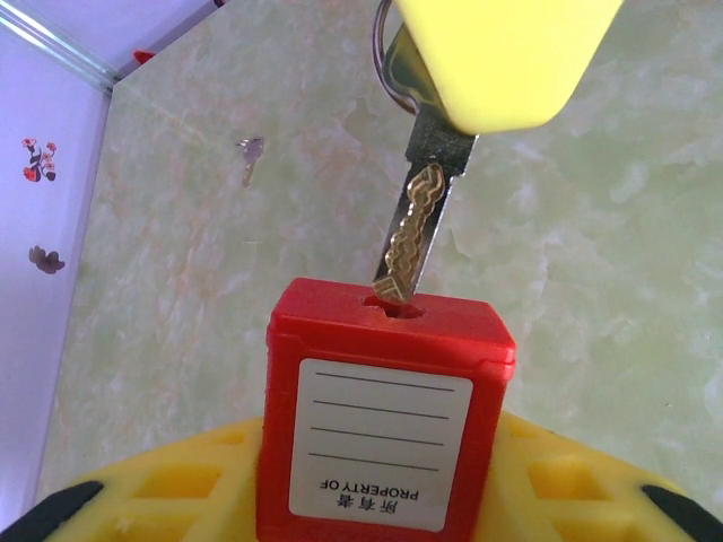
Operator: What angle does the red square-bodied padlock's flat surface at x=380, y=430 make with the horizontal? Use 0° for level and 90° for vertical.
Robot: 42 deg
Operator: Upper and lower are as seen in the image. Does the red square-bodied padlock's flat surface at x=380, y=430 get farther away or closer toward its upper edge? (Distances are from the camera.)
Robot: closer
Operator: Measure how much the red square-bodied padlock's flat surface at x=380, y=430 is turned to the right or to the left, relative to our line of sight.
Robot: 1 deg to the left
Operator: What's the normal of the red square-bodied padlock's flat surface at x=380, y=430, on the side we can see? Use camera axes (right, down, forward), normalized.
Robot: [-0.06, 0.24, -0.97]
